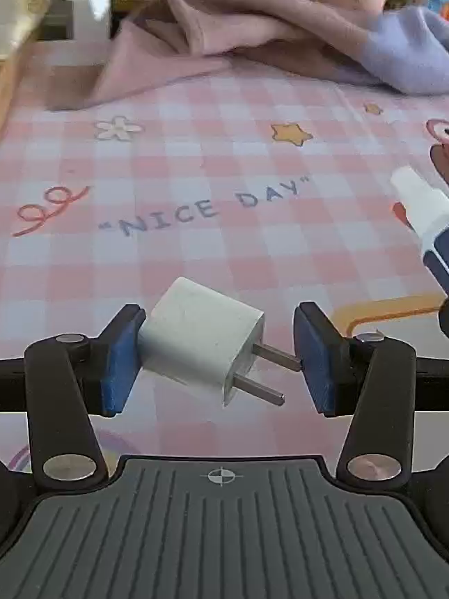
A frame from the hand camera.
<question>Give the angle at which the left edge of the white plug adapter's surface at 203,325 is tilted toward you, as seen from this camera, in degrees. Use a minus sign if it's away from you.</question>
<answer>-2</answer>
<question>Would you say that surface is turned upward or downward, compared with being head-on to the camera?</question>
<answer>up</answer>
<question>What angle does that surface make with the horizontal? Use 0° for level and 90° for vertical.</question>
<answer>7 degrees</answer>
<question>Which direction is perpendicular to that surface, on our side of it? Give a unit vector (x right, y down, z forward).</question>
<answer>(0.00, -0.61, -0.79)</answer>
